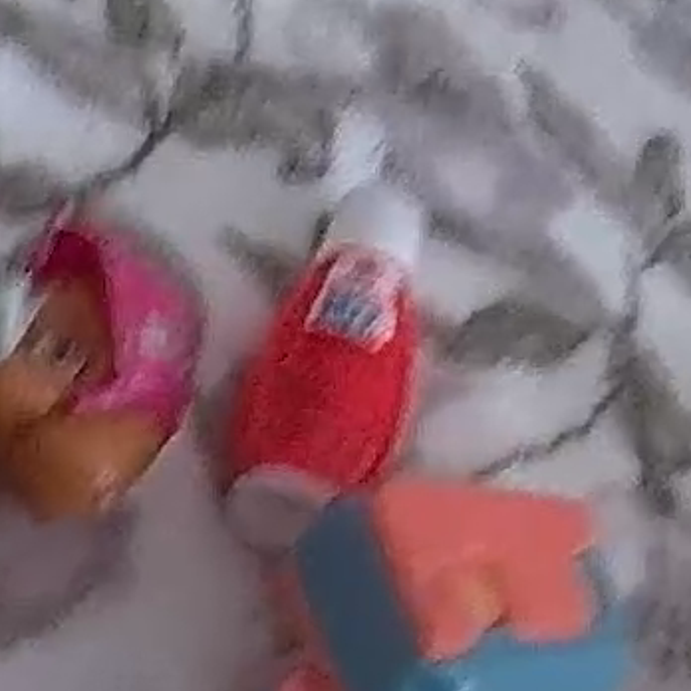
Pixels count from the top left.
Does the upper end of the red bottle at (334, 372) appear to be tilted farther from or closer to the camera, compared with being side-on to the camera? Farther.
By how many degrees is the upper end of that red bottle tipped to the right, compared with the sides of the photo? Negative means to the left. 22
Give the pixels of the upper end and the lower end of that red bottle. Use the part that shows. (404, 192) and (257, 550)
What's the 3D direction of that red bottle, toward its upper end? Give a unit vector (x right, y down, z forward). (0.32, -0.72, 0.62)
